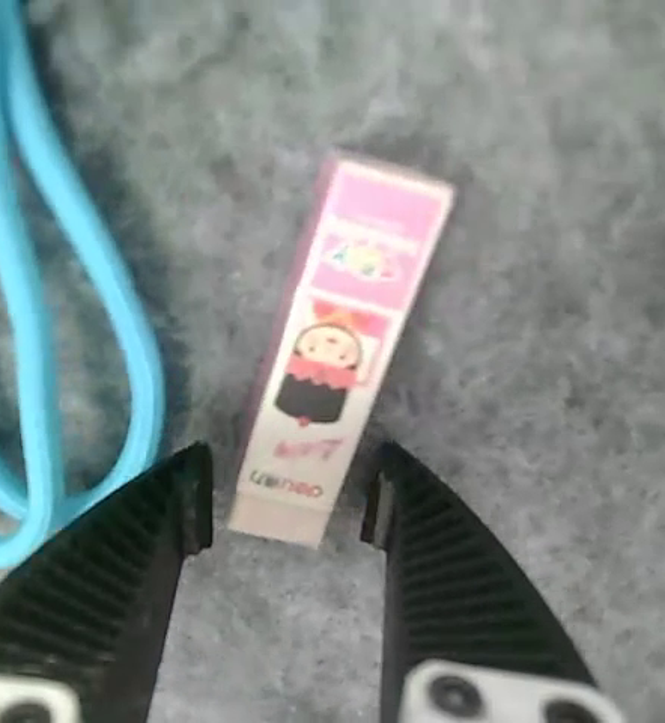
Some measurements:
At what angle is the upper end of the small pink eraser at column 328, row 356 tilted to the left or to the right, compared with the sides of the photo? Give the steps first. Ends: upper column 397, row 166; lower column 261, row 540
Result: to the right by 20°
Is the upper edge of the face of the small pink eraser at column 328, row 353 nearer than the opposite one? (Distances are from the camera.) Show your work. Normal (right, down, forward): x=0.11, y=0.40, z=-0.91
Result: yes
